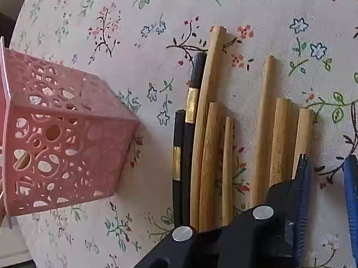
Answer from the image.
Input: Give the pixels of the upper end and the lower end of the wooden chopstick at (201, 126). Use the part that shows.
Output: (222, 26) and (193, 228)
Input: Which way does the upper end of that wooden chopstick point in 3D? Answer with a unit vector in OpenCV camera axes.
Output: [0.15, -0.99, -0.07]
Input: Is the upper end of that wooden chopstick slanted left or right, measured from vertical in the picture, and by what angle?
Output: 8° right
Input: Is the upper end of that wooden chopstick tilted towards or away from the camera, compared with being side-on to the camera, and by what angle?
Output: 2° towards the camera
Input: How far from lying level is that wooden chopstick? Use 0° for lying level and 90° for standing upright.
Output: 2°
